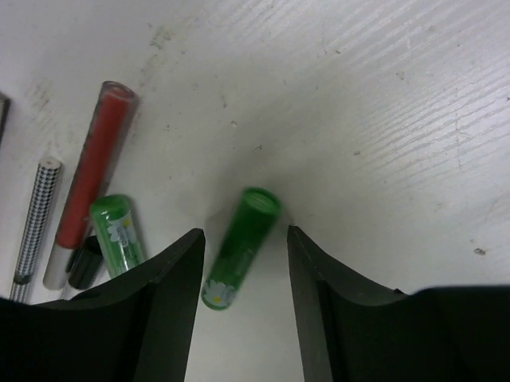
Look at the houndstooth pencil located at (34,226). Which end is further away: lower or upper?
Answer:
The lower end
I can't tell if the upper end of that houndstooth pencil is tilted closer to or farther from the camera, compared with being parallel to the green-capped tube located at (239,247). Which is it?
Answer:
Closer to the camera
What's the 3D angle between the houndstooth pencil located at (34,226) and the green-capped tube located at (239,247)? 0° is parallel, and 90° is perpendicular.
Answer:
11°
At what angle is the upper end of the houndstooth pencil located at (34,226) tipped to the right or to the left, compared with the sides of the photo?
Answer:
To the right by 14°
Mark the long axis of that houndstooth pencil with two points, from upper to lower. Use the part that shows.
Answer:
(52,157) and (15,302)
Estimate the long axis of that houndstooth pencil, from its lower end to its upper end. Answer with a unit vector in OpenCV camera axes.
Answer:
(0.49, -0.75, -0.44)
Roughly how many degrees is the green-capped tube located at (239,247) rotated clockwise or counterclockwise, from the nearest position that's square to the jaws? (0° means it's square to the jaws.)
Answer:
Clockwise by 27°
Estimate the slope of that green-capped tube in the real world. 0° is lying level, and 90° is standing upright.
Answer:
9°
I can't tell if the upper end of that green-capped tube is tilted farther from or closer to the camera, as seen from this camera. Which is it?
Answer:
Closer to the camera
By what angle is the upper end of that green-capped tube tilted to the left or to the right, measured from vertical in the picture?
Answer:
To the right by 25°
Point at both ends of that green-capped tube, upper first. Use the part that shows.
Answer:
(265,190) and (211,308)
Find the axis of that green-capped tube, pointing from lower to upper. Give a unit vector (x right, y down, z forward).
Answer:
(0.39, -0.86, -0.33)
